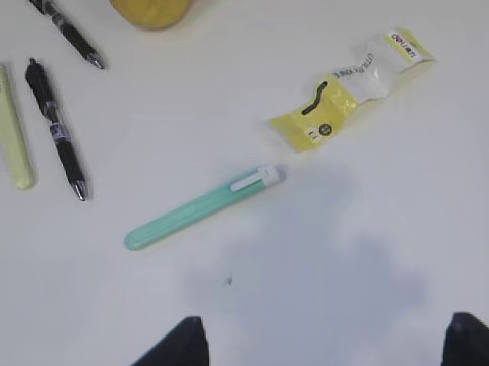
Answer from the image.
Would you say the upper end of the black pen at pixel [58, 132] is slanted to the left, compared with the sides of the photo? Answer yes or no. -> yes
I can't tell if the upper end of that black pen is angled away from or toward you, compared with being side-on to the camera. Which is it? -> away
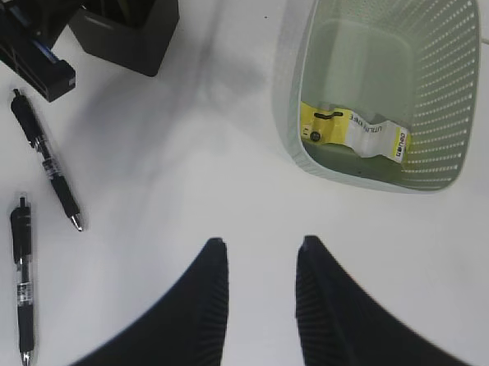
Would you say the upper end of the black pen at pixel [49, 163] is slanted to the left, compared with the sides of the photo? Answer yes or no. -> yes
